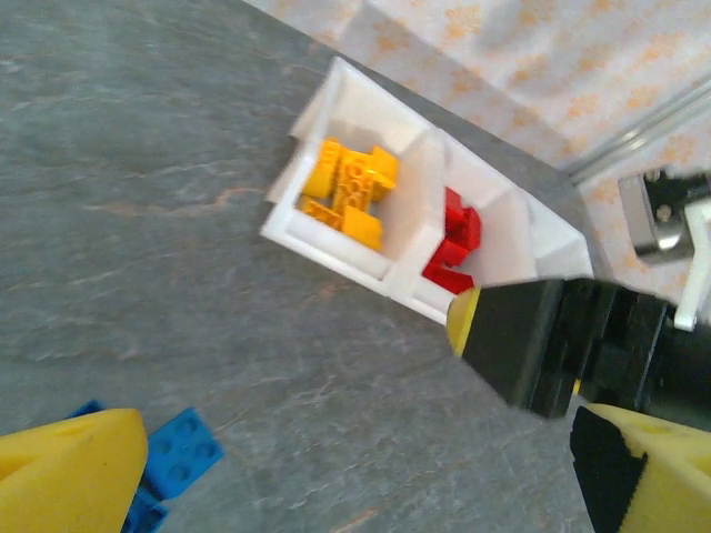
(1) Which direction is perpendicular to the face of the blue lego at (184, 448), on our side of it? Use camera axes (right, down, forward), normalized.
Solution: [0.54, -0.44, -0.72]
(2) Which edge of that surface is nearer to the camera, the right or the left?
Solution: the left edge
